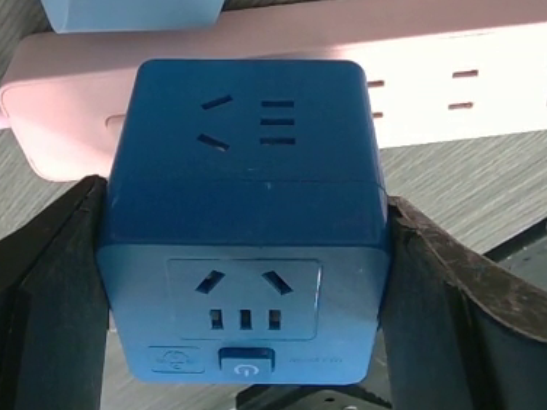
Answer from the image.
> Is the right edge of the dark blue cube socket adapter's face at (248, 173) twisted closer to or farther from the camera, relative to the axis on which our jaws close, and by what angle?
1 deg closer to the camera
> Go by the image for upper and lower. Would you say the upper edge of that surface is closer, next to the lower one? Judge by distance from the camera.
no
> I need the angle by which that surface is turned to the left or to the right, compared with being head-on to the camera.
2 deg to the left
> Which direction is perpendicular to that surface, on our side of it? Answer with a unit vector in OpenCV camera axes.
[0.00, -0.60, -0.80]
